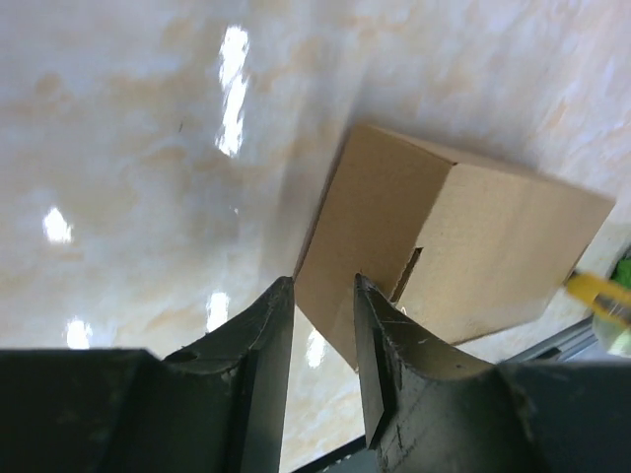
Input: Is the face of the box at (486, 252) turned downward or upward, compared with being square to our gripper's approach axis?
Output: Up.
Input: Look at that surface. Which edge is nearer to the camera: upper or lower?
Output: Upper.
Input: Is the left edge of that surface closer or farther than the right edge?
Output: Closer.
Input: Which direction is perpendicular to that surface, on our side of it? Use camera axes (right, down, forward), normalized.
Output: [0.54, 0.46, -0.70]
